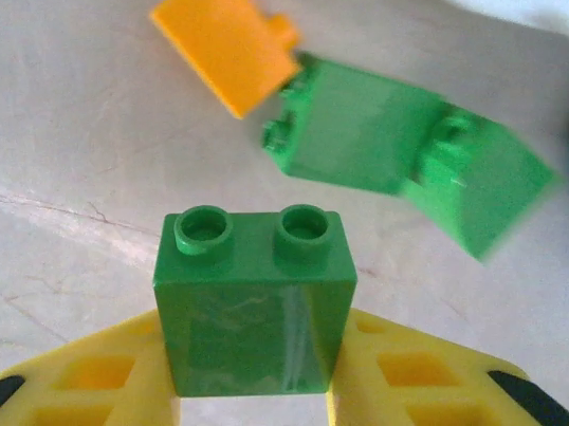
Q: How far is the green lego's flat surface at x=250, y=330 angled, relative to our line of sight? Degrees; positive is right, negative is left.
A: 2
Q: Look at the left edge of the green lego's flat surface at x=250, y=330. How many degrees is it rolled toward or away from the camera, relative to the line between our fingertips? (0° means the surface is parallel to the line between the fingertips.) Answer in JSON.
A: {"direction": "toward", "degrees": 1}
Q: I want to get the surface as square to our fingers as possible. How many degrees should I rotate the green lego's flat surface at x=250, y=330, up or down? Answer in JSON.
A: {"turn": "up", "degrees": 7}
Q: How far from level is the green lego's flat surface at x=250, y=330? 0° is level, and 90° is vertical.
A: 14°
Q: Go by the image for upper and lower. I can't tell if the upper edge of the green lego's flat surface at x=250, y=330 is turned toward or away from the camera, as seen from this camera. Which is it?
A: toward
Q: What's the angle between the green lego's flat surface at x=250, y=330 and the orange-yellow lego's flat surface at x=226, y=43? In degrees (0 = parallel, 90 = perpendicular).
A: 18°
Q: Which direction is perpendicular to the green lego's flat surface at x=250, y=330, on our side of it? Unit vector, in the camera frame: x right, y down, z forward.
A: [0.09, 0.63, -0.77]
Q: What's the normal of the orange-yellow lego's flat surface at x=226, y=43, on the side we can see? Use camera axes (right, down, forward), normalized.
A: [0.32, 0.43, -0.85]
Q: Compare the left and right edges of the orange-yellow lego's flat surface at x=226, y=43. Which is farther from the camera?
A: right
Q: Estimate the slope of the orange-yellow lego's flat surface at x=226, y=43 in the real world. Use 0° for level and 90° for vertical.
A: 4°
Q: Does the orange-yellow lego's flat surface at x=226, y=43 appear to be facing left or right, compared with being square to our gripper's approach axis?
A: right
